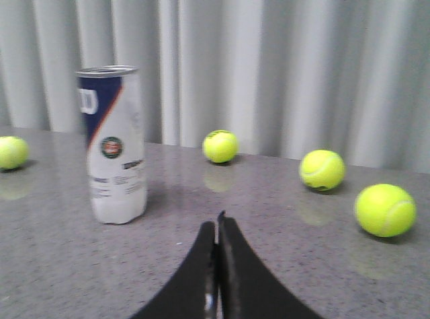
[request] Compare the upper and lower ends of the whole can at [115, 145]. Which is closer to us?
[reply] Upper
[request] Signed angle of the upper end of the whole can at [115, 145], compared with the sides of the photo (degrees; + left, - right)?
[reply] 5
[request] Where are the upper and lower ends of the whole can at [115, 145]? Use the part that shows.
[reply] [108, 65] and [122, 223]
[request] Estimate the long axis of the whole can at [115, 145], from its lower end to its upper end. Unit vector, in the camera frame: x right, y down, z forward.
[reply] [0.03, -0.92, -0.39]
